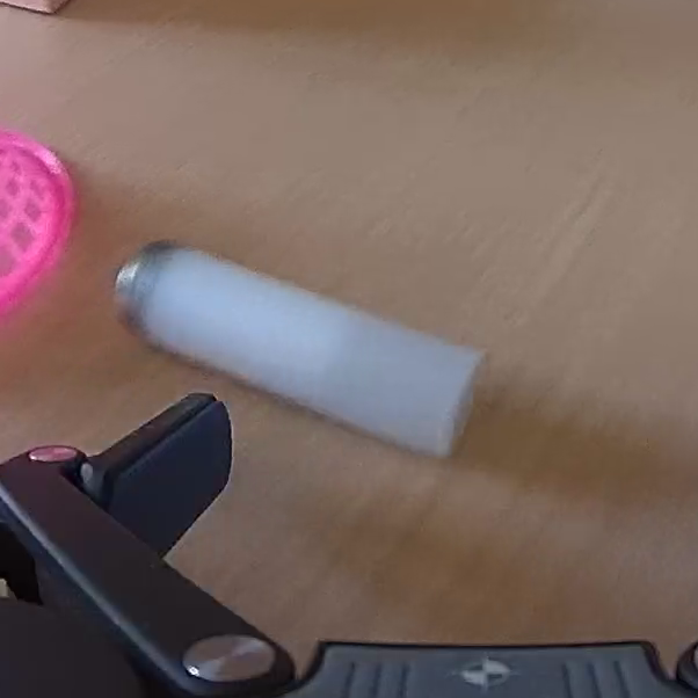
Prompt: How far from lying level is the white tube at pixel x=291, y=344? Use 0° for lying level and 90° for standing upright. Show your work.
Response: Ends: left x=117, y=271; right x=468, y=412
Axis, right to left (right, down, forward): x=-0.89, y=-0.34, z=0.30
Up: x=-0.05, y=-0.57, z=-0.82
Result: 1 degree

